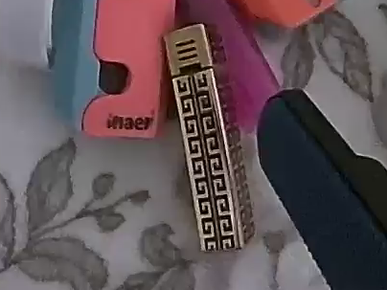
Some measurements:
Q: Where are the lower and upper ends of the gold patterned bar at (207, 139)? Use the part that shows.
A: (226, 253) and (184, 25)
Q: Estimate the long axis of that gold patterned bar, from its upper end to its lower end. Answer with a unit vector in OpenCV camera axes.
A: [0.20, 0.96, 0.20]
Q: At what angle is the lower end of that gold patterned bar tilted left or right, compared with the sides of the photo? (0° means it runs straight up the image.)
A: 10° right
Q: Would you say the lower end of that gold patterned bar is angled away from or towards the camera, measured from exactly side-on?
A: Away
